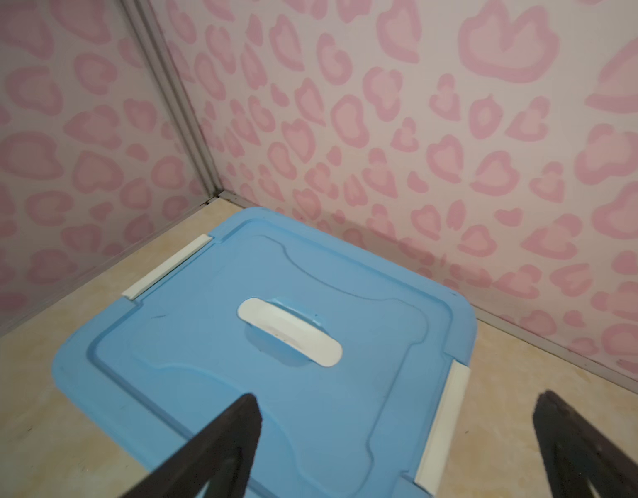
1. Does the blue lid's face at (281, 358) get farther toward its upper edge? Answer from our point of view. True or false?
true
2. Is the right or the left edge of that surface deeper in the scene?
left
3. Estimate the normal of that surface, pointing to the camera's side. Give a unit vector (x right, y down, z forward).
(-0.12, -0.69, -0.71)
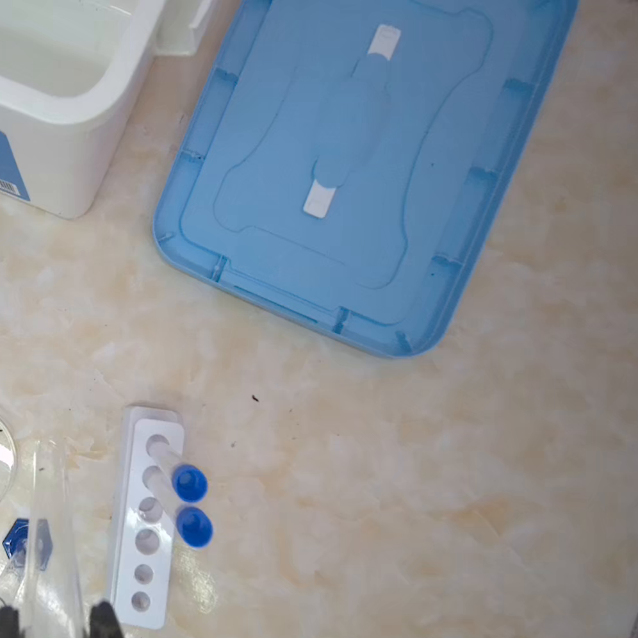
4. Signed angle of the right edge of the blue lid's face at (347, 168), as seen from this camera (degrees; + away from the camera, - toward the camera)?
29
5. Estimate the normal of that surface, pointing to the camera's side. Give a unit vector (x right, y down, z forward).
(0.43, -0.19, -0.88)
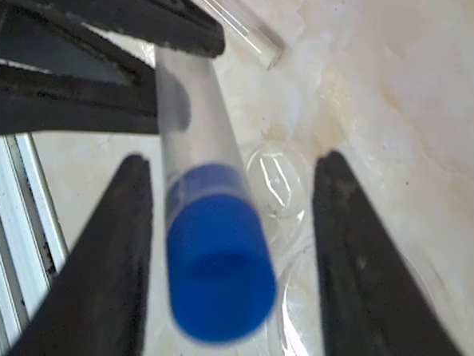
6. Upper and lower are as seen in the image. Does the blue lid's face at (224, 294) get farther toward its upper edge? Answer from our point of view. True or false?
false
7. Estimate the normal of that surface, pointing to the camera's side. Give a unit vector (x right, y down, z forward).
(0.14, 0.41, -0.90)
